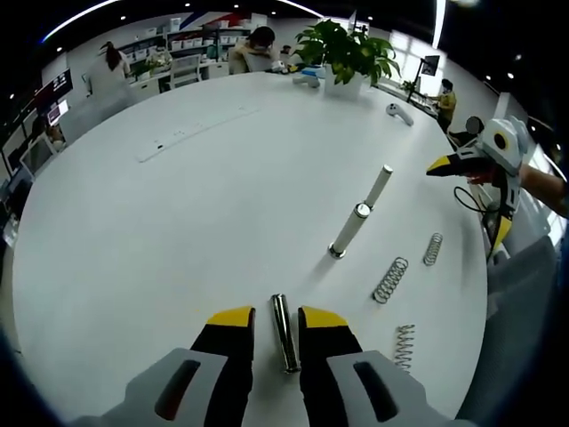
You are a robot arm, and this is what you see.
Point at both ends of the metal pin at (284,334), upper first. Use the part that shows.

(277,293) and (292,373)

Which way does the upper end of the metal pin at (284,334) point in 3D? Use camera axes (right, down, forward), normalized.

x=-0.19, y=-0.77, z=0.62

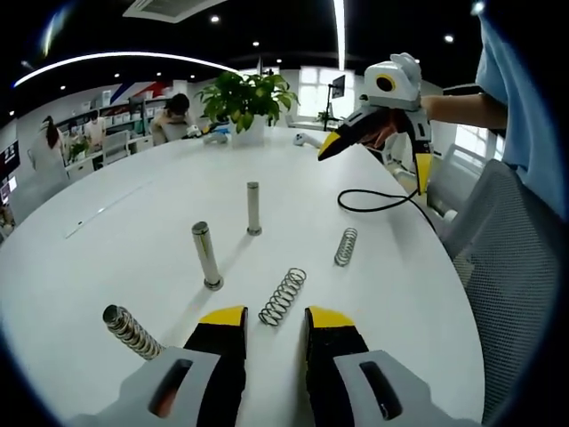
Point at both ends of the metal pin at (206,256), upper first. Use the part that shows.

(198,222) and (216,289)

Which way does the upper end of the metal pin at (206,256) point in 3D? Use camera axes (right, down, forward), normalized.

x=0.06, y=-0.86, z=-0.51

